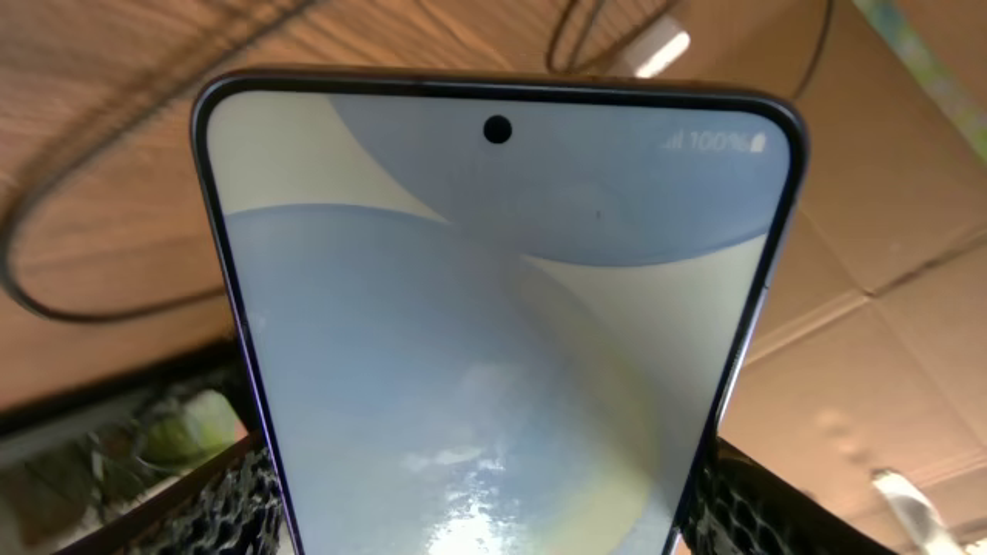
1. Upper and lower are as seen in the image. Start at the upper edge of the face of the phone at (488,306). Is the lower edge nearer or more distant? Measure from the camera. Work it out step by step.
Normal (right, down, forward): x=-0.03, y=0.46, z=-0.89
Result: more distant
